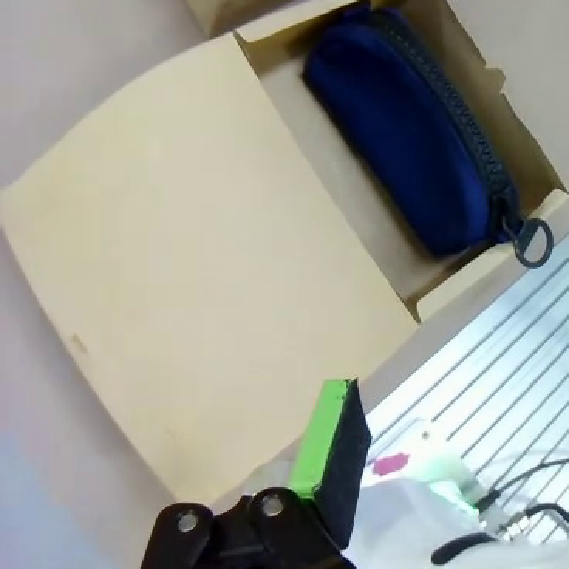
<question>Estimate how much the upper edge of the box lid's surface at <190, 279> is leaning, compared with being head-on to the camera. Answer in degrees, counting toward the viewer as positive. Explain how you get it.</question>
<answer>Normal (right, down, forward): (0.17, -0.07, -0.98)
Result: -5</answer>
